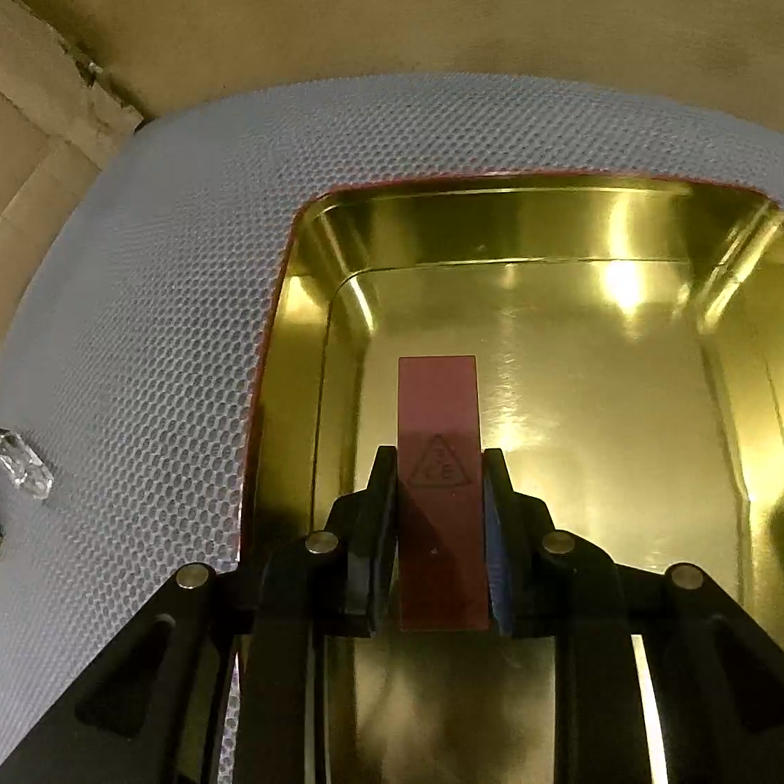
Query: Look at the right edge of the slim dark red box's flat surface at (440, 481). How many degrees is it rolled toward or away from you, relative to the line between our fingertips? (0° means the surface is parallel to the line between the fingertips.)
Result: Toward by 2°.
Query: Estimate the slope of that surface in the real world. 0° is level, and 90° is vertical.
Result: 4°.
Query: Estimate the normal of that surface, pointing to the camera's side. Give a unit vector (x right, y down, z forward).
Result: [-0.13, -0.31, -0.94]
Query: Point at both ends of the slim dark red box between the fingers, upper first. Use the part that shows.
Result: (438, 356) and (444, 631)
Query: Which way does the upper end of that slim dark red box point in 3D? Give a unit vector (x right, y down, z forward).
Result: [0.02, -0.95, 0.30]
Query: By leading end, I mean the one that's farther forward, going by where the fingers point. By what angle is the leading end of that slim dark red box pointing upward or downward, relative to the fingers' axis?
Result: Up by 51°.
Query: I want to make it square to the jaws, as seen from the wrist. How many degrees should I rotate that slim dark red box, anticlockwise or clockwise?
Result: Turn it clockwise by 2°.
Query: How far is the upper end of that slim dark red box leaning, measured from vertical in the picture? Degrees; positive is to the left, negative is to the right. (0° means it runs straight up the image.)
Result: 1
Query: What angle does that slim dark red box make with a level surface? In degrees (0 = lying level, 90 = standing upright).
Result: 1°.
